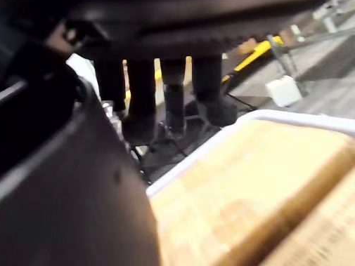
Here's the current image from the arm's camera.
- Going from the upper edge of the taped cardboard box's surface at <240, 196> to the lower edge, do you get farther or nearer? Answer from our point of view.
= nearer
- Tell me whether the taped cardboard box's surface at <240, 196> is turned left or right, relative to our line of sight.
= left
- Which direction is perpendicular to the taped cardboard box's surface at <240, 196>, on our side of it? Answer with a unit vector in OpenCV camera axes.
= [-0.51, -0.77, -0.39]
